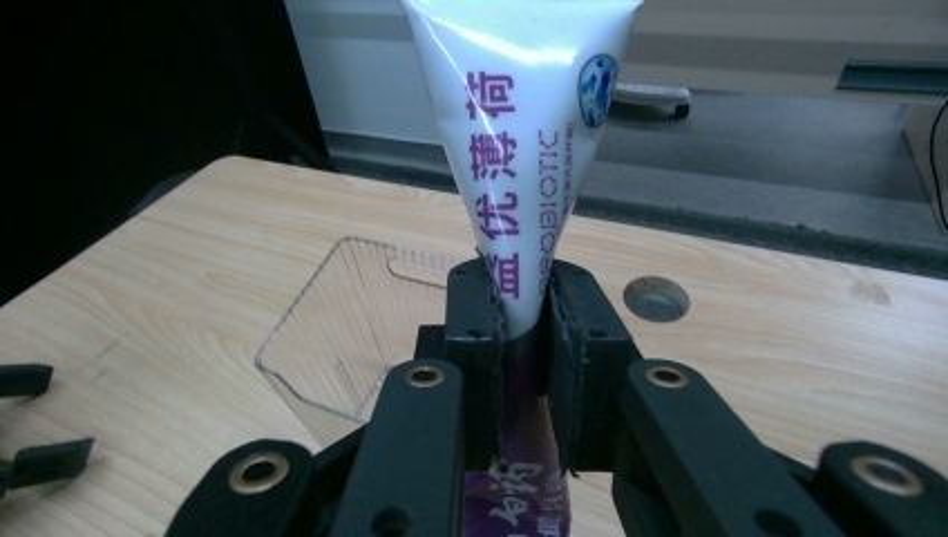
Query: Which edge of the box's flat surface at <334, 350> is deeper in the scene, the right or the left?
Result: The right edge.
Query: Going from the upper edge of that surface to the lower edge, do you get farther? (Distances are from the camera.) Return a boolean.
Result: True
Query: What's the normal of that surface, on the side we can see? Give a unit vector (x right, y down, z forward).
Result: x=0.90, y=0.17, z=-0.41
